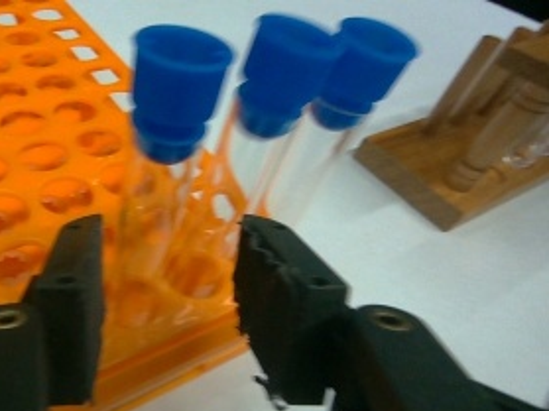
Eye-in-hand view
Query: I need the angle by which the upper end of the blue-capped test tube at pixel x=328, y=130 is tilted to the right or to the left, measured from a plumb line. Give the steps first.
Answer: Ends: upper x=394, y=26; lower x=274, y=217
Axis, lower to upper (right, down, forward): x=0.35, y=-0.61, z=-0.72
Up: x=0.33, y=-0.69, z=-0.64
Result: 3° right
